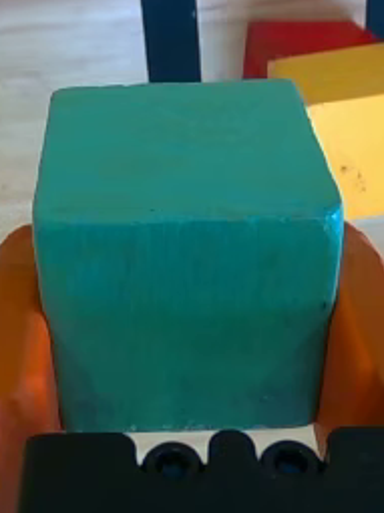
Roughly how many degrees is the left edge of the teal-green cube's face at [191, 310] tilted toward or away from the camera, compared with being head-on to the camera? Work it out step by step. Normal (right, down, forward): (0.07, 0.56, -0.83)
Result: toward by 5°
